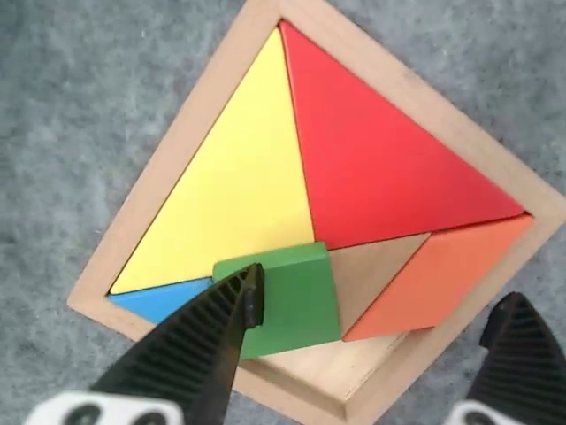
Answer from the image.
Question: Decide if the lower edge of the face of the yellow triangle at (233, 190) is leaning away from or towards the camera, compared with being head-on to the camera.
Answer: Away

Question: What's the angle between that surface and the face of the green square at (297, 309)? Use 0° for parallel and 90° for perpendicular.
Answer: 5°

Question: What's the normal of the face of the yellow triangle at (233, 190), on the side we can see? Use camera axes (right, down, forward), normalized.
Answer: (0.04, 0.32, -0.95)

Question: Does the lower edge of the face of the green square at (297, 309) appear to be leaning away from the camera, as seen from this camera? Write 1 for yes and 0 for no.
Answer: 1

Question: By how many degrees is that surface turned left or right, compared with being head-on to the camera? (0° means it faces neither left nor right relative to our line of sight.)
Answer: Right by 7°

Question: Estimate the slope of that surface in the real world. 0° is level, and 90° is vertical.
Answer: 5°

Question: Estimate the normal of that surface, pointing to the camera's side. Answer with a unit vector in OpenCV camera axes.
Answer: (0.06, 0.40, -0.92)

